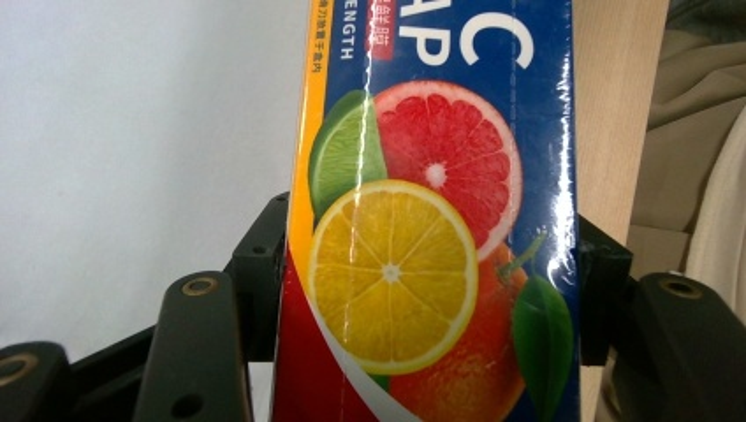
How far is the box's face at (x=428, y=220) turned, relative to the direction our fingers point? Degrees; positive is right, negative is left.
-4
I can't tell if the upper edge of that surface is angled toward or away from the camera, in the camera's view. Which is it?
away
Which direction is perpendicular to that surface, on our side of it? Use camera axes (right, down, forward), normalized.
(-0.06, -0.16, -0.98)
